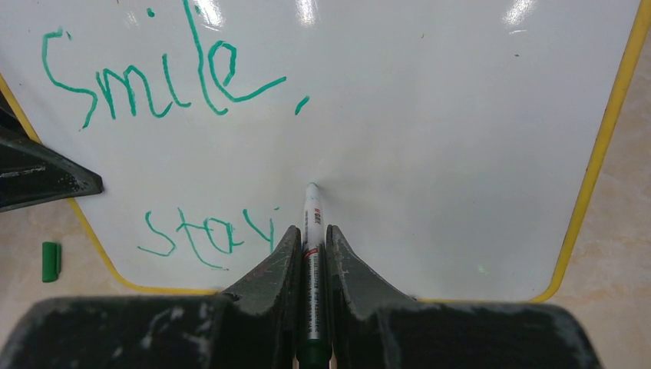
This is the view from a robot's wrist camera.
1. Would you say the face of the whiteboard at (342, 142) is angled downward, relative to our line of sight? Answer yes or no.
yes
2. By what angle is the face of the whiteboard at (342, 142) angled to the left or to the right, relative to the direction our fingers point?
left by 6°
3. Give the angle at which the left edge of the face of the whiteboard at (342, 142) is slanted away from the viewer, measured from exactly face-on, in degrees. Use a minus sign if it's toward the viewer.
3
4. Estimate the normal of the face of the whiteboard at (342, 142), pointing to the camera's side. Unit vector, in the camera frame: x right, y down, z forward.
(-0.09, 0.51, -0.85)
